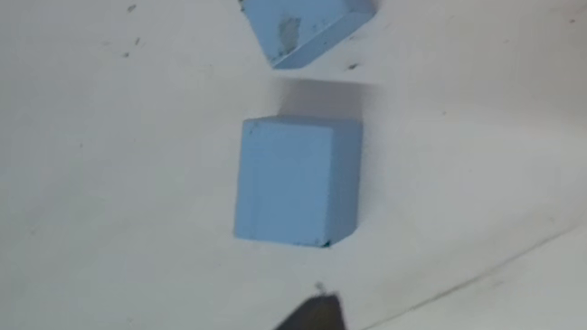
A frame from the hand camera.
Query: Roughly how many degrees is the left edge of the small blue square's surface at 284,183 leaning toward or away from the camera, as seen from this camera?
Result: 35° away from the camera
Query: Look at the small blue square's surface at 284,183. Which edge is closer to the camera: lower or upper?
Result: the upper edge
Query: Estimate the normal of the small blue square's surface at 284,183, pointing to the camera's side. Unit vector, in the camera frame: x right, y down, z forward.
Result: (-0.56, 0.14, -0.82)
